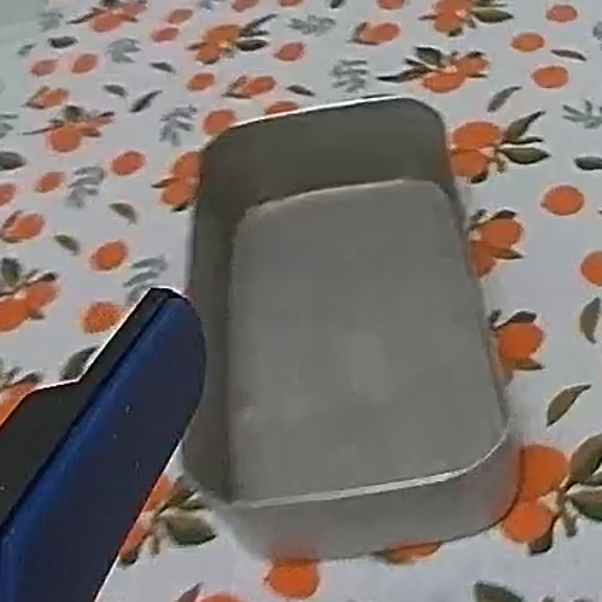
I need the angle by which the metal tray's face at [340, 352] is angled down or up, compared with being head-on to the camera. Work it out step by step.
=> Normal (right, down, forward): (-0.22, -0.61, -0.76)
Result: 35° up
